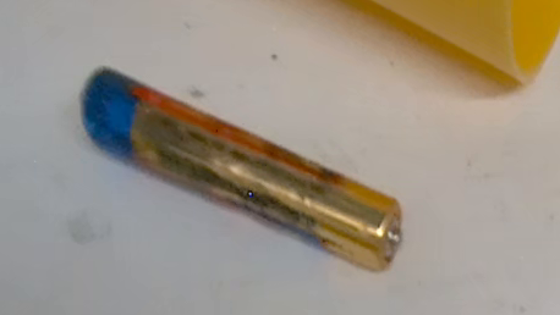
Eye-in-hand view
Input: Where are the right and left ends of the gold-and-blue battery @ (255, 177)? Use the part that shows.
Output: (400, 244) and (80, 97)
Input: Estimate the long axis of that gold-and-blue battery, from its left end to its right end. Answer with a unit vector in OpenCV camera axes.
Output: [0.90, 0.30, -0.31]
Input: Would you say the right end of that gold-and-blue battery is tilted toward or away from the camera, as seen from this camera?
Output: Toward
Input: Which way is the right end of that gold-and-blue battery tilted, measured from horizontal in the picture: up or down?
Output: Down
